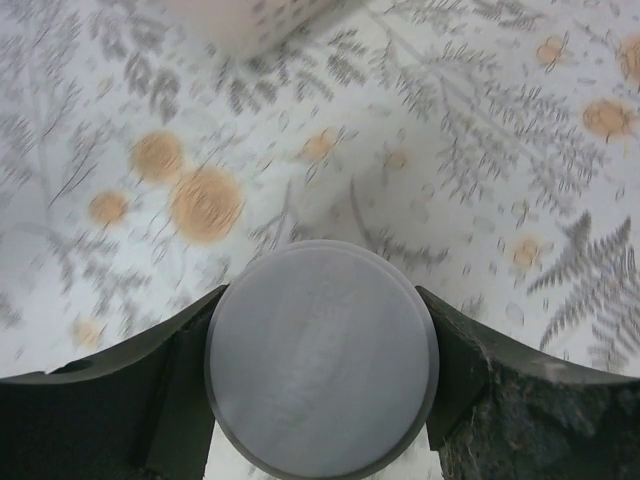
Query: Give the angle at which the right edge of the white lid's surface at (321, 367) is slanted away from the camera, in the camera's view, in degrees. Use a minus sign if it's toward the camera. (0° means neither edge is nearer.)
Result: -3
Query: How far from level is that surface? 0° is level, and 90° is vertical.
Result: 7°
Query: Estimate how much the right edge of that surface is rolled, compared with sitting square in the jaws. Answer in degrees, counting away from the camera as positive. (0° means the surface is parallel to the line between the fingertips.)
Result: -2
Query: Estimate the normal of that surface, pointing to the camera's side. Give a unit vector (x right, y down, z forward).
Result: (-0.05, -0.26, -0.96)
